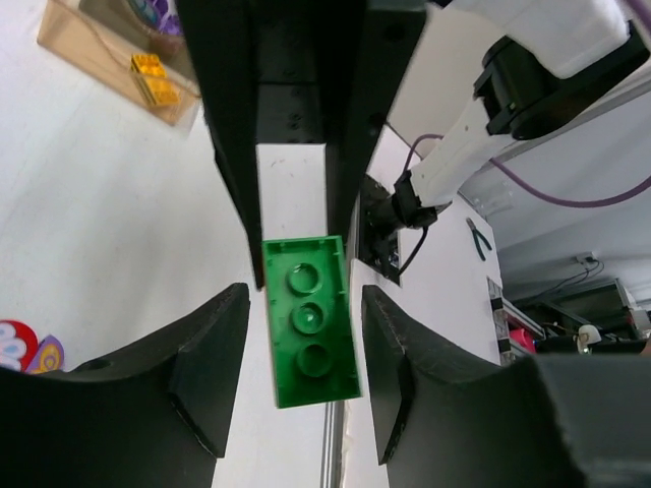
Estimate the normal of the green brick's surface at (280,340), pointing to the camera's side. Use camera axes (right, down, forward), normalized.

[0.12, -0.38, -0.92]

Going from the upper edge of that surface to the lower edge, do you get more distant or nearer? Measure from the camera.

Nearer

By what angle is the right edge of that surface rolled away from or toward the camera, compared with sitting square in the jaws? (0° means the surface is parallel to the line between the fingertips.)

7 degrees away from the camera

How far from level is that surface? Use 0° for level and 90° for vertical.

37 degrees

